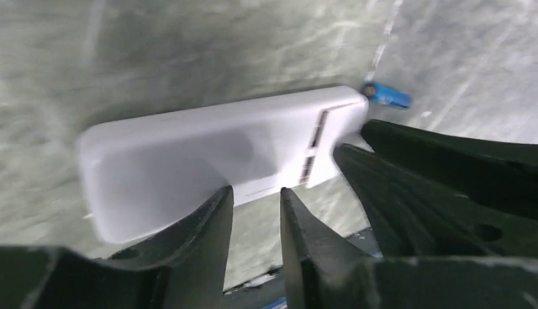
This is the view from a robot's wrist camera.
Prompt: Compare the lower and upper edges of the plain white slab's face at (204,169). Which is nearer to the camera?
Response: Upper

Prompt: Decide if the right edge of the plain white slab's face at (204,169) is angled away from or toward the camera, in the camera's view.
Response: Away

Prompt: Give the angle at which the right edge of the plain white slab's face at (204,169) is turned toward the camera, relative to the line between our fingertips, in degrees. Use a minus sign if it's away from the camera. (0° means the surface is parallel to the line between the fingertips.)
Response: -33

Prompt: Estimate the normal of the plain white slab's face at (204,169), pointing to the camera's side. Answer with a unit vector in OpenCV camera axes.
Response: x=0.53, y=0.57, z=-0.63

